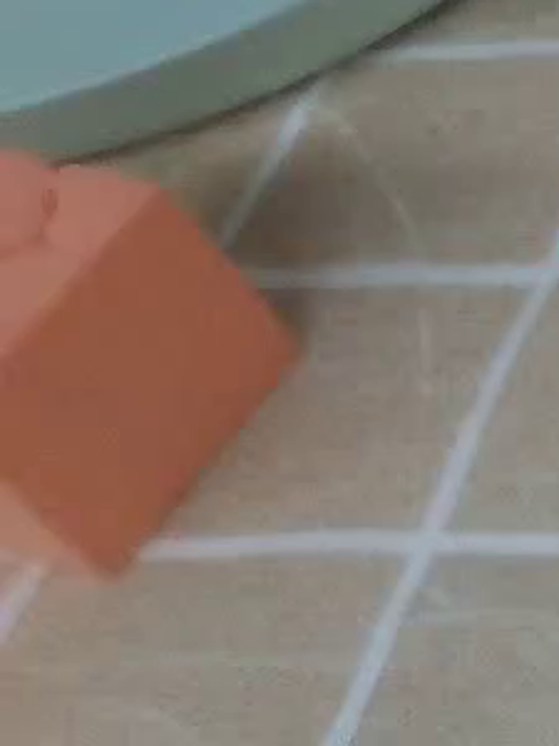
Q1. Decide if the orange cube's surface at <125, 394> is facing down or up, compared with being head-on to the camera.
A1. Down

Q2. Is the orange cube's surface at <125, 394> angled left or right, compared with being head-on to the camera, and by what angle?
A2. 41 degrees right

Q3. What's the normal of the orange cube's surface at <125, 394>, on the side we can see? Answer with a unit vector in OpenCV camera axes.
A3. [0.66, 0.26, -0.70]

